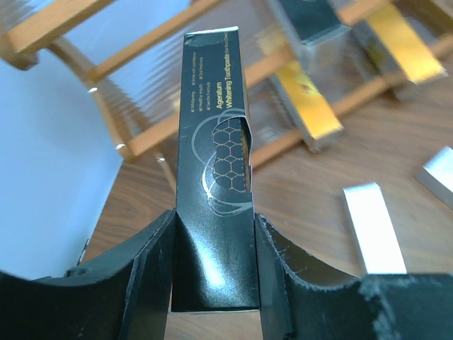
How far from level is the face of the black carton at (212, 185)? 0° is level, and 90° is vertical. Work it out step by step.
Normal (right, down, forward): x=-0.12, y=-0.45, z=-0.88
Up: x=-0.22, y=-0.26, z=-0.94
Result: 13°.
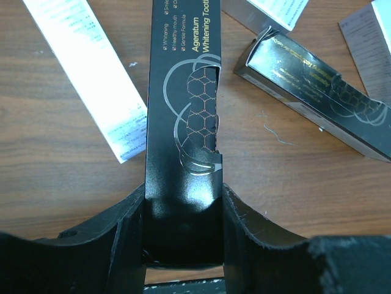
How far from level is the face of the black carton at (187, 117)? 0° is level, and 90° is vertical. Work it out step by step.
Normal (right, down, forward): x=0.06, y=-0.18, z=-0.98
Up: x=0.13, y=0.07, z=-0.99
Result: 15°.
